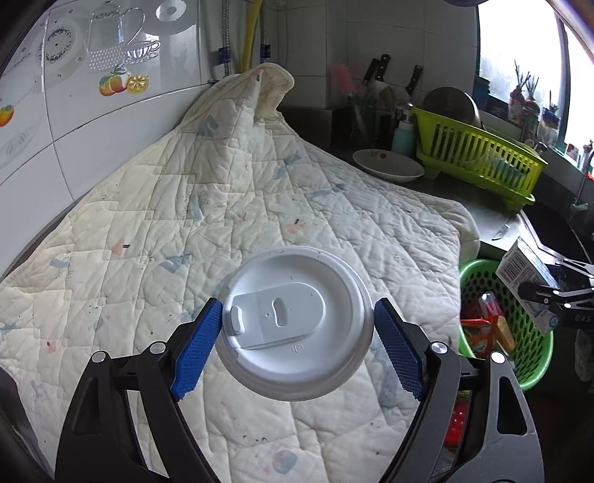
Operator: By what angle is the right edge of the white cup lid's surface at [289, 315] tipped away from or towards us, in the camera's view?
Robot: 5° towards us
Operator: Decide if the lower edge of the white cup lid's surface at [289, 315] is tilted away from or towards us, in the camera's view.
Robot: Towards us
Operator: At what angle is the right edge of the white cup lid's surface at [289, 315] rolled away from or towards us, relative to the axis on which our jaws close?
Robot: 4° towards us
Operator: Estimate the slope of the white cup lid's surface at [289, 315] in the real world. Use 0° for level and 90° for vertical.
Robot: 14°
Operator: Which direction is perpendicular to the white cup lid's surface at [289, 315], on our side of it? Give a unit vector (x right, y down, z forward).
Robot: x=-0.06, y=-0.56, z=-0.83
